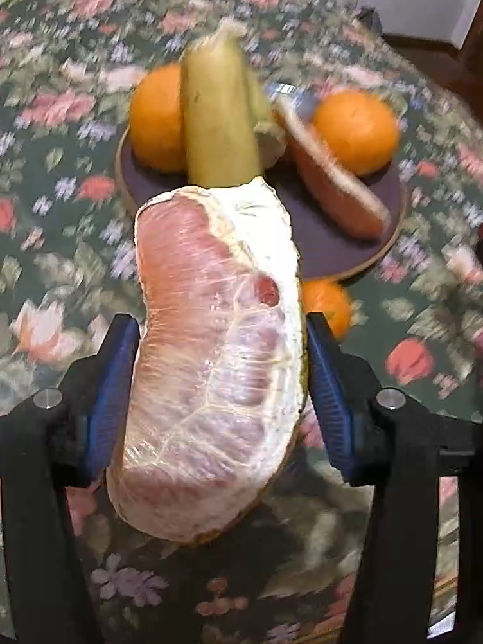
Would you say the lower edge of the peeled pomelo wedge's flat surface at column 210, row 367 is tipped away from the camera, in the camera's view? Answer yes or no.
No

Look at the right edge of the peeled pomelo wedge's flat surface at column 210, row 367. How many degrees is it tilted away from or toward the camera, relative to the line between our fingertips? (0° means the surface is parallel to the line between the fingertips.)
Toward by 8 degrees

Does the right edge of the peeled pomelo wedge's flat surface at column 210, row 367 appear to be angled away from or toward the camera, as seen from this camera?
Toward

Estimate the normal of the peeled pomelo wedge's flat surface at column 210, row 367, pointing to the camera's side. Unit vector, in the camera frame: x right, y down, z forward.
(-0.07, -0.37, -0.93)

